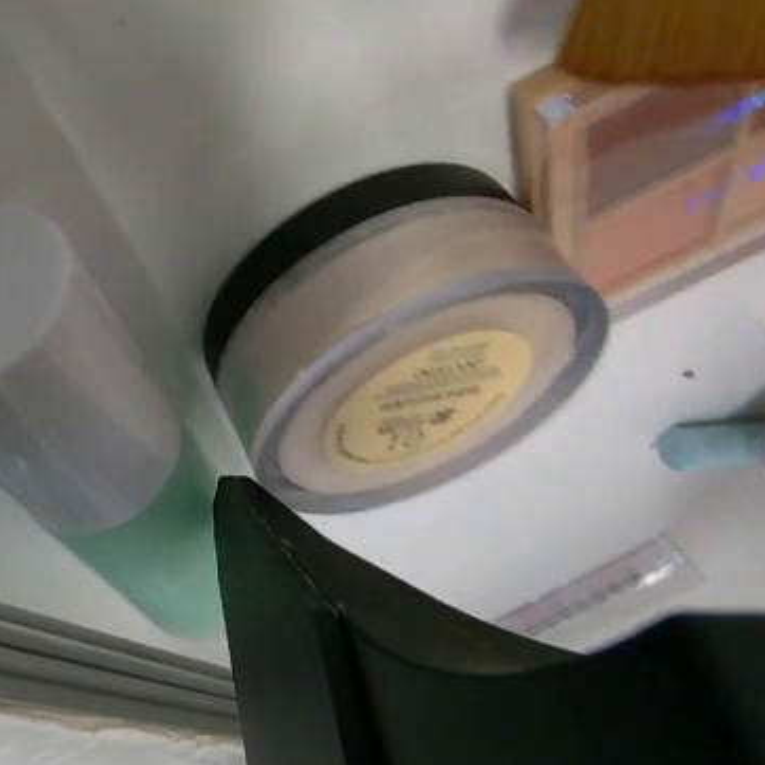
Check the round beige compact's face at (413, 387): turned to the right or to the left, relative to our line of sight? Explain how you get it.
Normal (right, down, forward): x=0.45, y=0.74, z=-0.50
Result: To the right.
